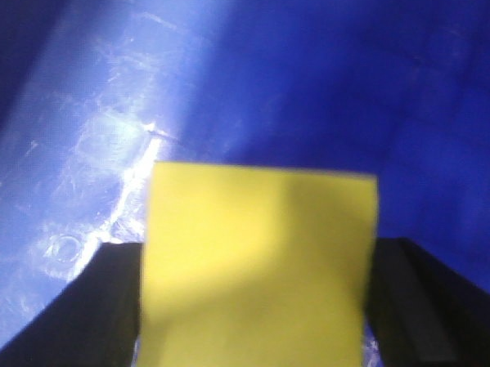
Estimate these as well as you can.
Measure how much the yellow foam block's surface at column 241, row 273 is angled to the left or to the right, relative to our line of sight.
4° right
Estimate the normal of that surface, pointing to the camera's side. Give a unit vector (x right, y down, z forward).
[0.08, -0.07, -0.99]
